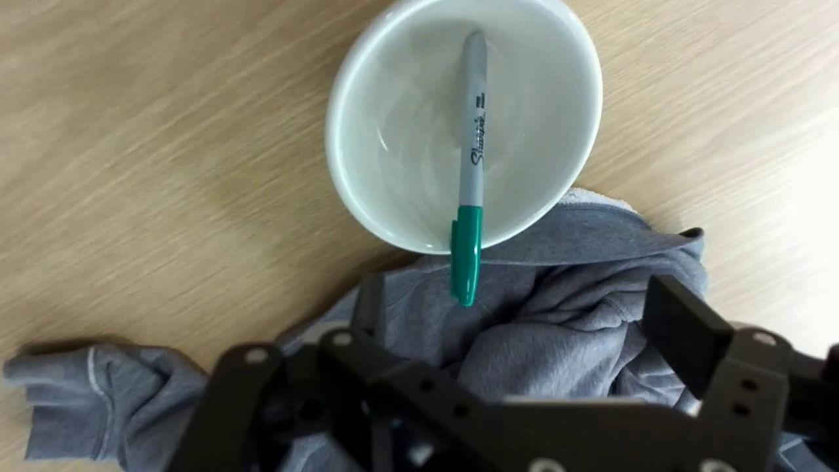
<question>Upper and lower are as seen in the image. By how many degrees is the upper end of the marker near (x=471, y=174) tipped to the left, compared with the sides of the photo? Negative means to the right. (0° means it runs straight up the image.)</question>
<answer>-3</answer>
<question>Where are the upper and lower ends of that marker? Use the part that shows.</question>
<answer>(x=479, y=31) and (x=463, y=306)</answer>
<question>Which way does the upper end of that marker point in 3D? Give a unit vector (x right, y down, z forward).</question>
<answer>(0.05, -1.00, -0.04)</answer>
